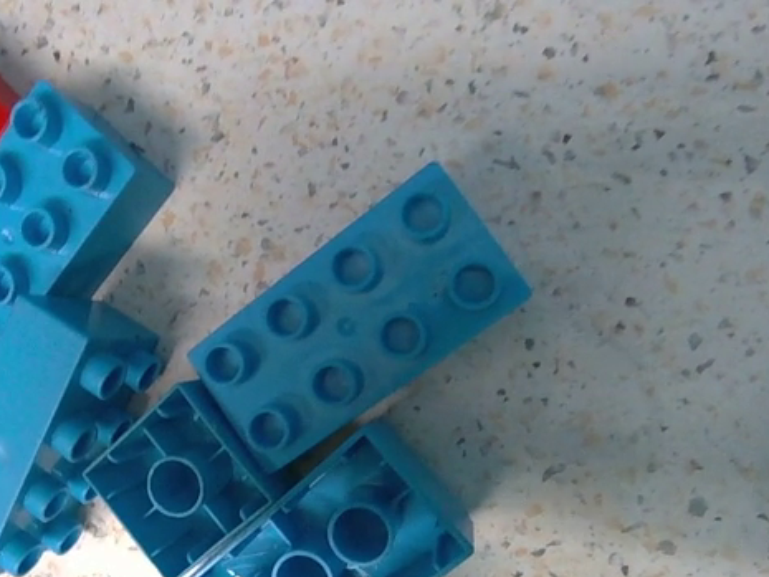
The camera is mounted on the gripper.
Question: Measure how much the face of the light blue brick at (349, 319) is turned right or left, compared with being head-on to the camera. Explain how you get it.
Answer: Normal (right, down, forward): x=-0.13, y=-0.07, z=-0.99
Result: 10 deg left

